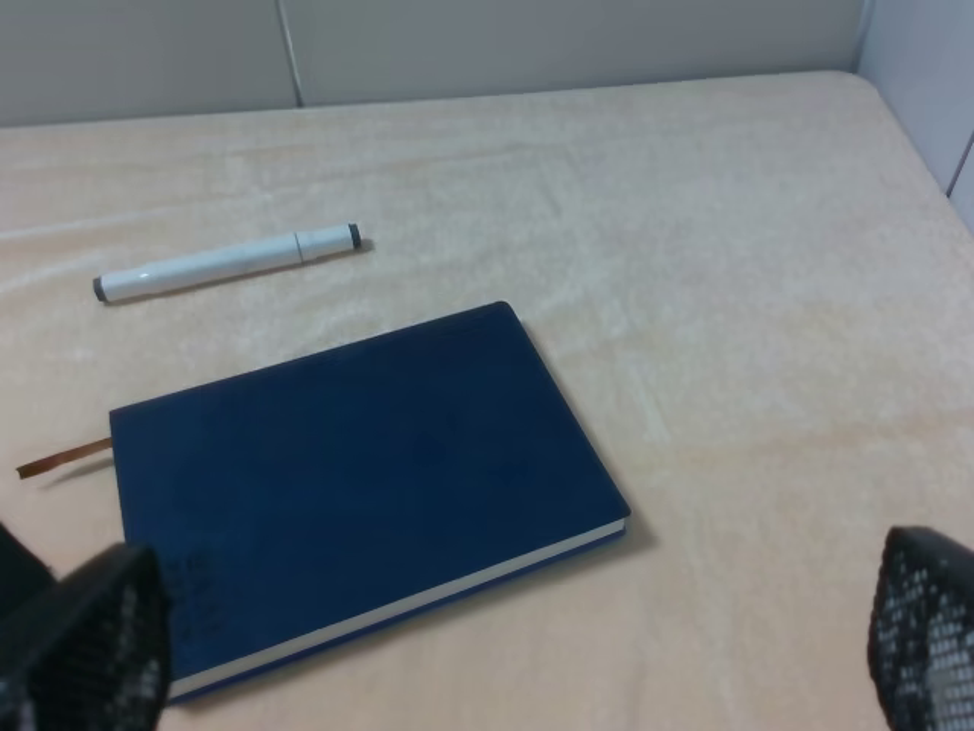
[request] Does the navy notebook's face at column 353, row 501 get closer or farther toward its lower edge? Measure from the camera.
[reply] Closer
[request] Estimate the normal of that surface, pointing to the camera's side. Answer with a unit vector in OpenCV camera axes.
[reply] [-0.03, -0.67, -0.74]
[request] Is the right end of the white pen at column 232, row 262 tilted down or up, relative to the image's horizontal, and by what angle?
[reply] Up by 12°
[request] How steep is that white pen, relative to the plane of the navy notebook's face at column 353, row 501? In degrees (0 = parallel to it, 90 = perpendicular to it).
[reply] 0°
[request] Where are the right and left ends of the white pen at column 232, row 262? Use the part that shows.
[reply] column 360, row 234 and column 94, row 291
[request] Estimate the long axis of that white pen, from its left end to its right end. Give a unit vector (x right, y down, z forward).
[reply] [0.95, -0.24, 0.18]
